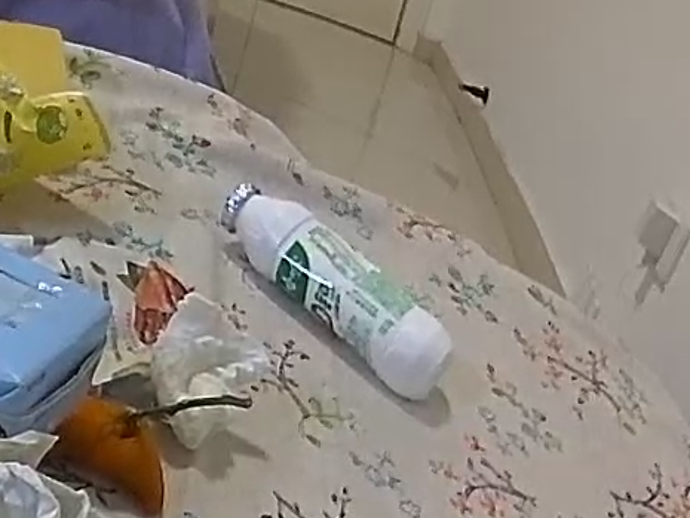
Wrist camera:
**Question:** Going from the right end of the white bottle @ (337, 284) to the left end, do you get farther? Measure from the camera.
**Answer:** yes

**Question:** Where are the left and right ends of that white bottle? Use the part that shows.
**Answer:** (230, 196) and (438, 381)

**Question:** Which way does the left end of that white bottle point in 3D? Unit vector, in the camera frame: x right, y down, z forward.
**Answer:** x=-0.76, y=-0.59, z=0.26

